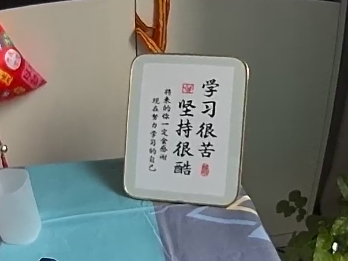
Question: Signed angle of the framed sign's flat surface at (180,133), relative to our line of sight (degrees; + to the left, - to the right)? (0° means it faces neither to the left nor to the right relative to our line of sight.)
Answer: 10

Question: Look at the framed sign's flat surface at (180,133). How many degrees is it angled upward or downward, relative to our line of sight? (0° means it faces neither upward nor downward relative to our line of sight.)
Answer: 0 degrees.

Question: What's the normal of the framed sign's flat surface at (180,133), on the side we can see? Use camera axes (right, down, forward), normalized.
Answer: [-0.19, -0.01, -0.98]

